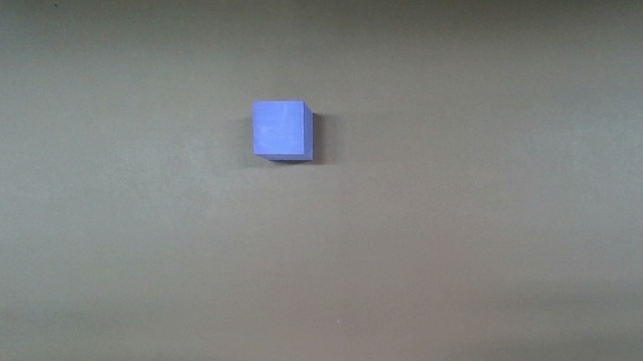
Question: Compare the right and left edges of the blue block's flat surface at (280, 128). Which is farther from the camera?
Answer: The left edge

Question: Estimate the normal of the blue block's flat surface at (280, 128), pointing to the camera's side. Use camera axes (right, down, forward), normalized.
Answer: [-0.17, -0.04, -0.98]

